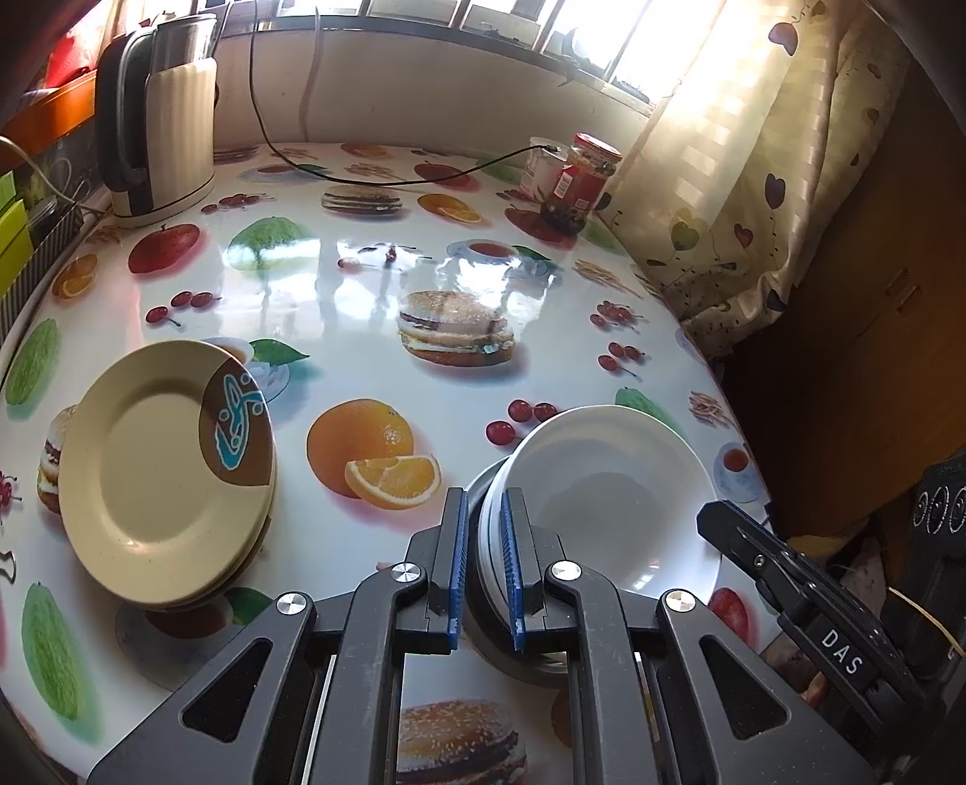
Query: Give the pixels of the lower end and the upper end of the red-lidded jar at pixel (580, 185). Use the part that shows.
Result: (559, 230) and (600, 140)
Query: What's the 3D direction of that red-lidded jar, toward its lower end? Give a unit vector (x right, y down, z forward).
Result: [-0.26, 0.58, 0.77]
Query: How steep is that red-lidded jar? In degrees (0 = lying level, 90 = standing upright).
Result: 87 deg
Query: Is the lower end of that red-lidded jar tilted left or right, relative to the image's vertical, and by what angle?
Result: 25 deg left
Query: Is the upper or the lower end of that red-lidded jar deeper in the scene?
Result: the lower end
